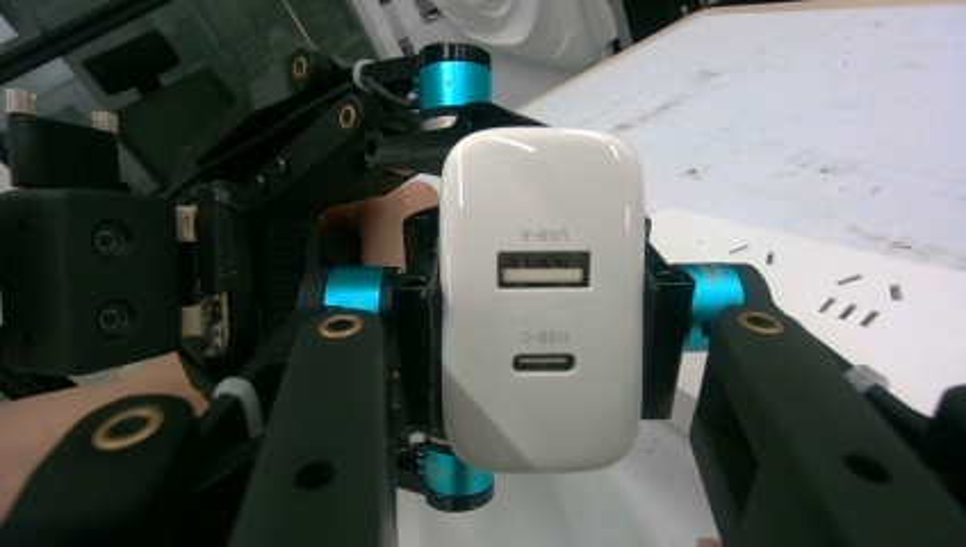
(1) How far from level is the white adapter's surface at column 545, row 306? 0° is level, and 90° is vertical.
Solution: 63°
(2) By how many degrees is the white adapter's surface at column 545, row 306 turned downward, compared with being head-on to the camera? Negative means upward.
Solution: 6
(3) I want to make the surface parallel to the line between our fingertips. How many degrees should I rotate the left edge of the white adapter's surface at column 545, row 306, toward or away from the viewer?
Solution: turn it away from the viewer by 1°
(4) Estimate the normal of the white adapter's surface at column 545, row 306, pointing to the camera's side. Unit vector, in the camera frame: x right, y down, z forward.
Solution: x=0.03, y=0.04, z=-1.00
